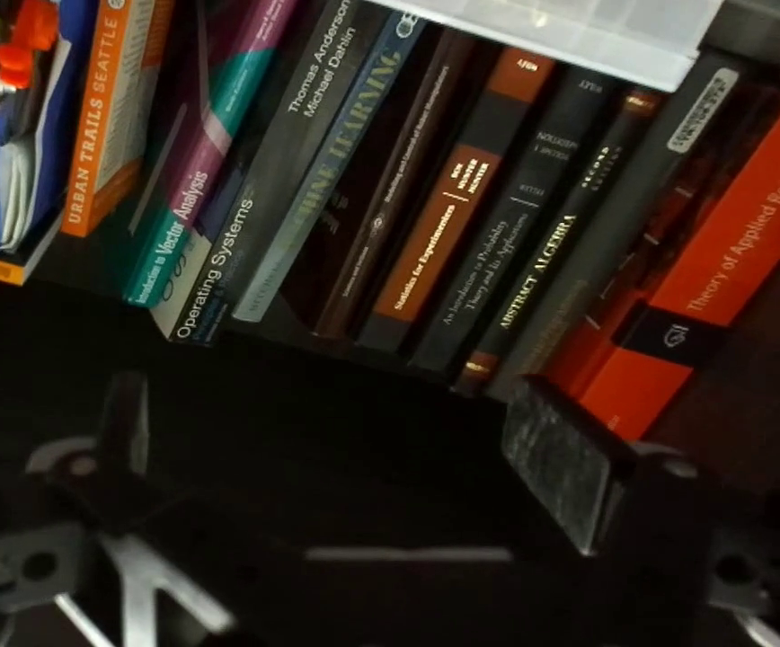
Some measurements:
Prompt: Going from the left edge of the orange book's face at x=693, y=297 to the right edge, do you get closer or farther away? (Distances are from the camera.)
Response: farther away

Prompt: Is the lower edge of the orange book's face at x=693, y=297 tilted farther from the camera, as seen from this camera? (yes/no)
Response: yes

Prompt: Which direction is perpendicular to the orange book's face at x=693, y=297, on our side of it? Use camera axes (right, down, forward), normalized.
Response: [0.08, 0.41, -0.91]

